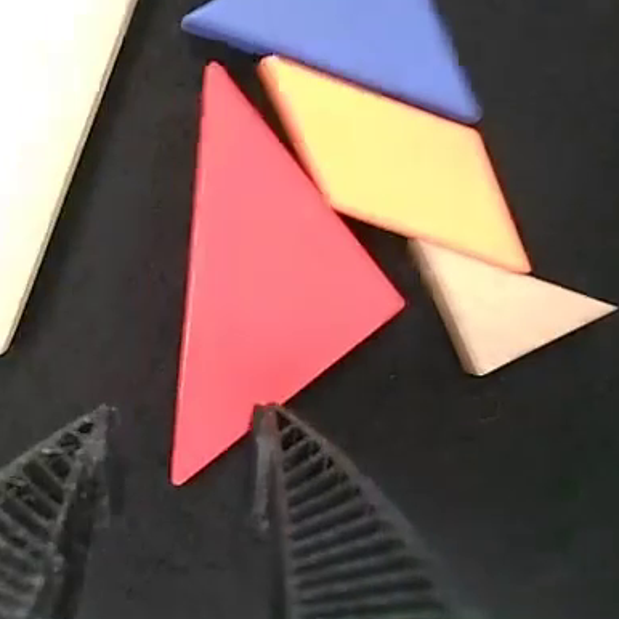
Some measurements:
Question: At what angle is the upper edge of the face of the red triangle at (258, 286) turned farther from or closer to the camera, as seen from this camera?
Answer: 7 deg closer

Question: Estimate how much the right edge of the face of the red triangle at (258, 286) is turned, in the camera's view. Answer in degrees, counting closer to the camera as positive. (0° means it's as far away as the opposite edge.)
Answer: -10

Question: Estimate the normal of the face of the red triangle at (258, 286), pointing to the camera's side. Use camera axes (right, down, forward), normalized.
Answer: [0.24, 0.15, -0.96]

